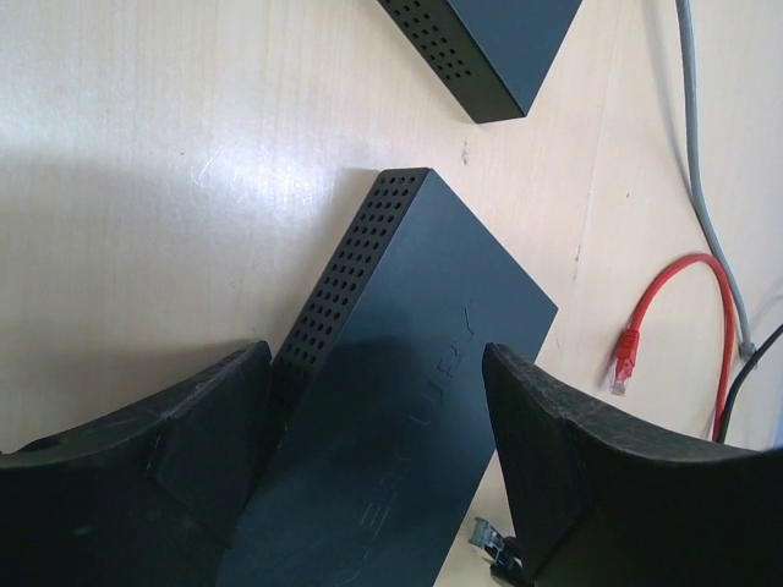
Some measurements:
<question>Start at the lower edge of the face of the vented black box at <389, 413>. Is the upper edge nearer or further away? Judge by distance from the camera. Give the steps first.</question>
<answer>Normal (right, down, forward): [0.60, 0.13, -0.79]
Result: Nearer.</answer>
